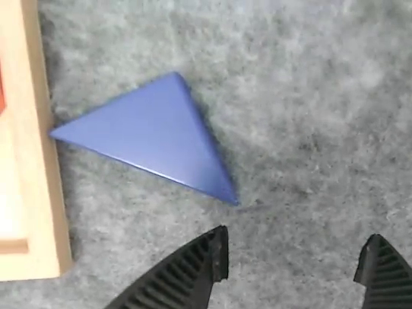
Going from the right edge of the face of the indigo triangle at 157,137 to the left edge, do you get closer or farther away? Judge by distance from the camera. Farther away
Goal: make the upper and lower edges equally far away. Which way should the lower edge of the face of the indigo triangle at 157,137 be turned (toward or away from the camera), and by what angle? Turn it toward the camera by 4°
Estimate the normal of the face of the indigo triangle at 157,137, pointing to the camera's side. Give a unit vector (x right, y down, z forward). x=-0.09, y=0.12, z=-0.99
